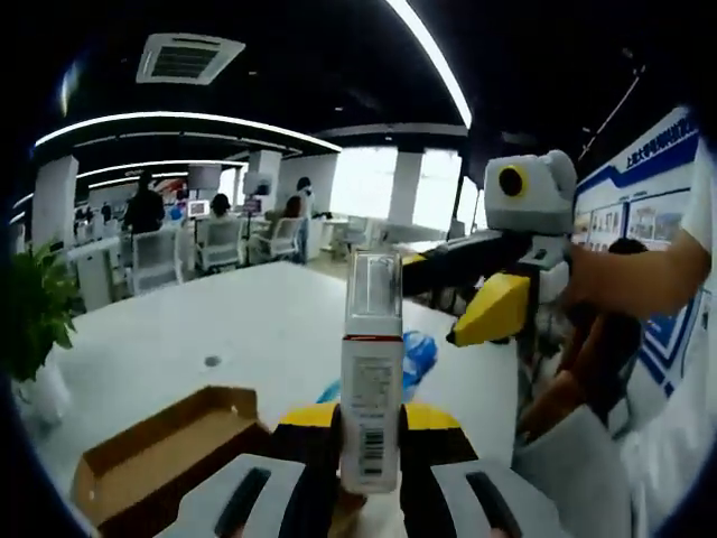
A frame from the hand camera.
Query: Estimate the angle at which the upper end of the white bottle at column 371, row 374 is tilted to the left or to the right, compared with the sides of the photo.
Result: 2° to the right.
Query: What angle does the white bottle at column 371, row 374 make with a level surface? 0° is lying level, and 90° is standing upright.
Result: 54°.
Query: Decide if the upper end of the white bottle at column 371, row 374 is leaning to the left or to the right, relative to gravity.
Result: To the left.
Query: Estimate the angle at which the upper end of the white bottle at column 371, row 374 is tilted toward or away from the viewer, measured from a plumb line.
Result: 35° away from the viewer.
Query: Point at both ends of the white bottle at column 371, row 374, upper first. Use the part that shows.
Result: column 375, row 253 and column 366, row 493
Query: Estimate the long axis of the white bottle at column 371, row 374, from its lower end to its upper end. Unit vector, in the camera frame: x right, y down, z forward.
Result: [0.05, -0.94, 0.35]
